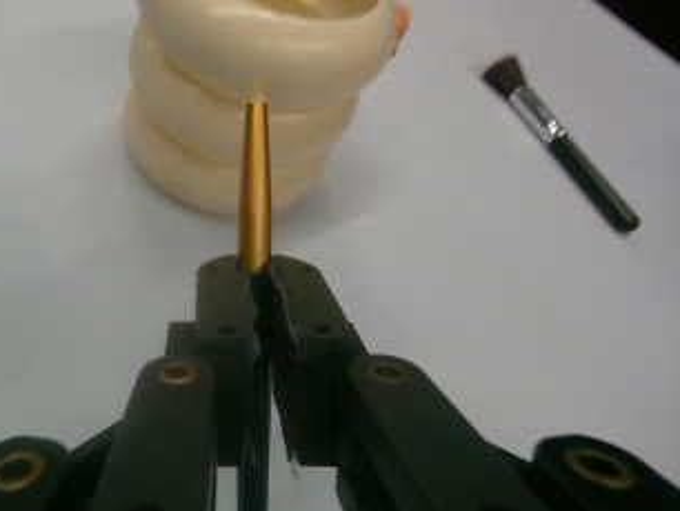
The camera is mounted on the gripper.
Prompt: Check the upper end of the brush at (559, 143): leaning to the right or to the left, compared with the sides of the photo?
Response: To the left.

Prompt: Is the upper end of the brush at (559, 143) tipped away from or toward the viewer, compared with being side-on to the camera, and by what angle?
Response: 21° away from the viewer.

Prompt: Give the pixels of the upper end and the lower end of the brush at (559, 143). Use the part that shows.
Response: (494, 63) and (631, 230)

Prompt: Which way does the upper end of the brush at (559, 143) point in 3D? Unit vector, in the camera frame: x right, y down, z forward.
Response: (-0.40, -0.84, 0.36)

